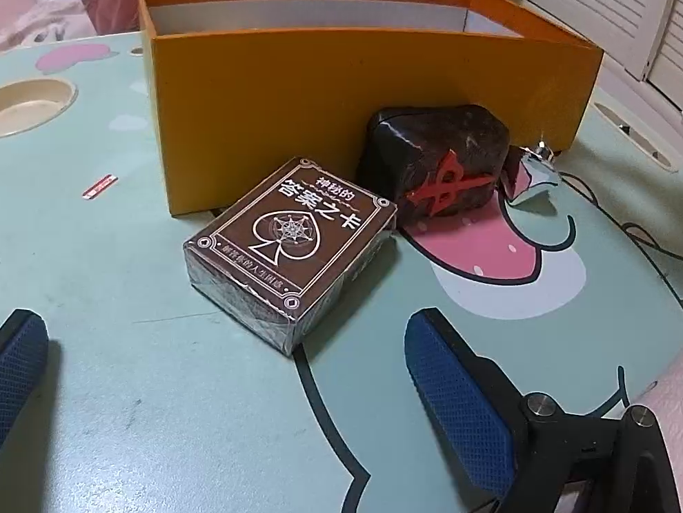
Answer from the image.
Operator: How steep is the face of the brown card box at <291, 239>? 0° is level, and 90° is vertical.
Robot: 5°
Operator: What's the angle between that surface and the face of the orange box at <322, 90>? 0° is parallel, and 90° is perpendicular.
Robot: 85°
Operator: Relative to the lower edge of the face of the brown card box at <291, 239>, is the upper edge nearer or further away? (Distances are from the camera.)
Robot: Further away
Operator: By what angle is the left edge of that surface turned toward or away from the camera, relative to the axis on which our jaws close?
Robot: 1° away
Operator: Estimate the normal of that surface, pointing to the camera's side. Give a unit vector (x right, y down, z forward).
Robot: [0.20, -0.62, -0.76]
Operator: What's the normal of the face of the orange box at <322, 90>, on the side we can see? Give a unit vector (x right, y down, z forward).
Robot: [0.41, 0.71, -0.58]
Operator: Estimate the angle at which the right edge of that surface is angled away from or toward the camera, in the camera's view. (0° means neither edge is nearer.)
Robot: 27° away
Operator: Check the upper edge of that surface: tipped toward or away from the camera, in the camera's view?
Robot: Toward
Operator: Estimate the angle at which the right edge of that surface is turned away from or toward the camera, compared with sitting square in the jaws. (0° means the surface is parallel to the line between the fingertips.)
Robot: 13° away
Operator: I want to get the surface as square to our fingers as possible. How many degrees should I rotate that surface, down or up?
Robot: Turn it 23° up
